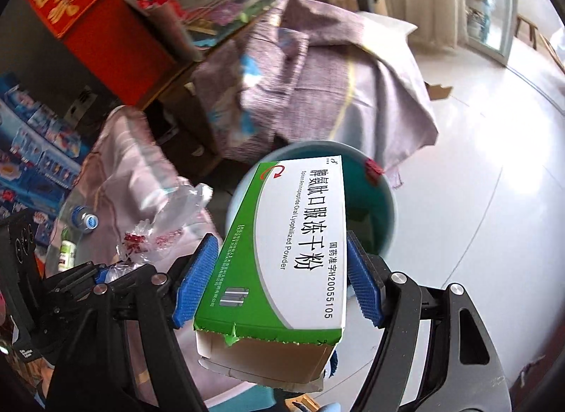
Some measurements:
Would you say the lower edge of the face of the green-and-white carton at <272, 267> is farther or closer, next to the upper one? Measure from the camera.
closer

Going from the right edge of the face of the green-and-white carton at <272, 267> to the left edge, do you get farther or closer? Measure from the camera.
farther

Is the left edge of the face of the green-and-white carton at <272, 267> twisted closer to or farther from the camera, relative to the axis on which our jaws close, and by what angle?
11 degrees farther from the camera

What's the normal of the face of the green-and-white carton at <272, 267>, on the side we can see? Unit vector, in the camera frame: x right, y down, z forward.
(-0.17, -0.72, -0.67)

